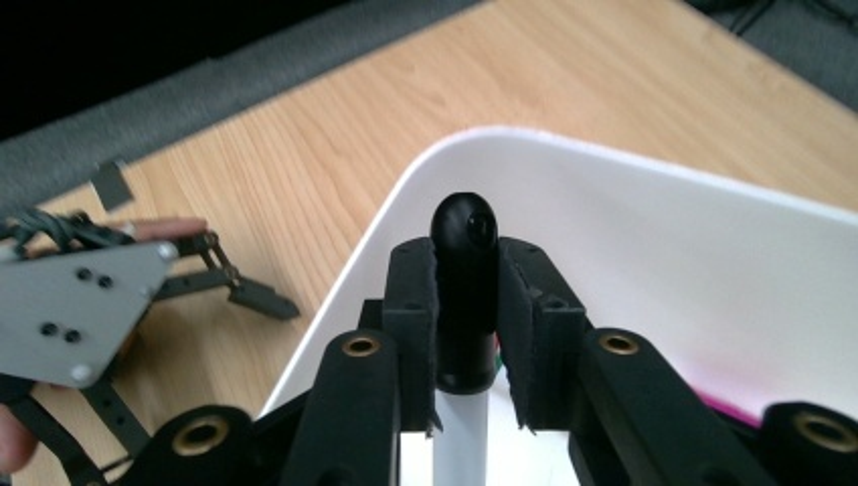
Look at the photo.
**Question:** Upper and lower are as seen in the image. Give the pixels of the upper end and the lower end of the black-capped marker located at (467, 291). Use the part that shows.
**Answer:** (468, 193) and (467, 394)

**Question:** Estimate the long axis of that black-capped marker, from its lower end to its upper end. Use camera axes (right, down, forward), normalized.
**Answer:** x=-0.01, y=-0.99, z=-0.17

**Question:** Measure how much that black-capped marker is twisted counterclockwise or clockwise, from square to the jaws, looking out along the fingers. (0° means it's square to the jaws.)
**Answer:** CCW by 1°

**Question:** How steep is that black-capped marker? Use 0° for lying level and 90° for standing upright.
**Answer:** 37°

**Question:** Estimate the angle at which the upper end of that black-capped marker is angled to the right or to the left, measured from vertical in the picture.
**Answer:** 0°

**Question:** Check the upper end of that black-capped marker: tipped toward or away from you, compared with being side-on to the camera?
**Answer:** toward

